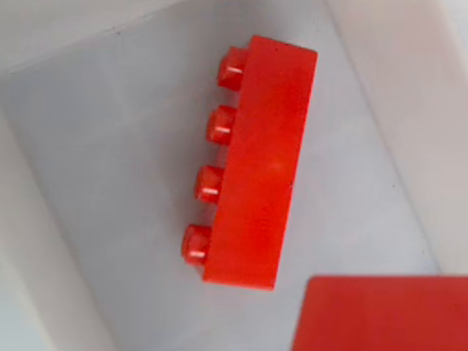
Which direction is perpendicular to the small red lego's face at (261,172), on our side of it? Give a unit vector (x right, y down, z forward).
[0.06, 0.03, -1.00]

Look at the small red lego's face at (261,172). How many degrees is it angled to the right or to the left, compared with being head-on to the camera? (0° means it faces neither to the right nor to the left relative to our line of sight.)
to the right by 5 deg

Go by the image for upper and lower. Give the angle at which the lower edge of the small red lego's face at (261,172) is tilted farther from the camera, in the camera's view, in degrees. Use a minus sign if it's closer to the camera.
2

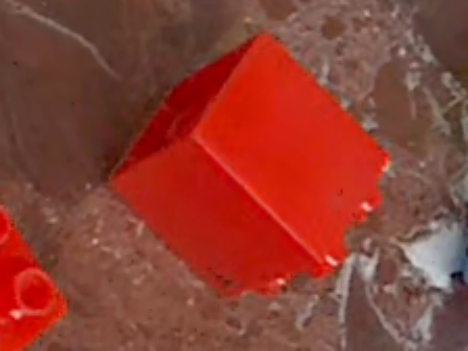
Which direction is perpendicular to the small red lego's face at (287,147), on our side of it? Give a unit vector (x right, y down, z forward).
[0.61, -0.28, -0.74]

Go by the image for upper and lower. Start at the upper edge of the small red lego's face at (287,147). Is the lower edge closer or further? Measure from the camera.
closer

